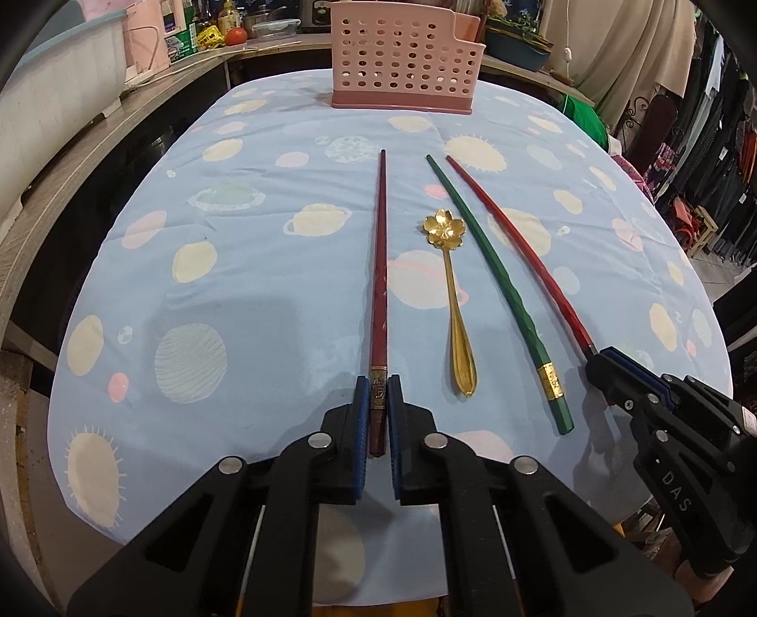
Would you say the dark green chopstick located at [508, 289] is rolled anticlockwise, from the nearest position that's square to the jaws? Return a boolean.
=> True
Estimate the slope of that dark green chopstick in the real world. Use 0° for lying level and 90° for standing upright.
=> 0°.
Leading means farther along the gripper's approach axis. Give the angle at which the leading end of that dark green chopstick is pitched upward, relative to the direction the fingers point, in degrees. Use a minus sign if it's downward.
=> 44
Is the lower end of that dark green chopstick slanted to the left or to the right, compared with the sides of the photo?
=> Right.
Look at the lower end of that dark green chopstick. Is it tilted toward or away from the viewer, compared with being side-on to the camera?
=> Toward.
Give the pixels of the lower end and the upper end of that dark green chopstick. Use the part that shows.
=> [567, 433] and [427, 155]
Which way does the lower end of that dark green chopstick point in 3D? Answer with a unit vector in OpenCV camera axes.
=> (0.23, 0.84, -0.48)
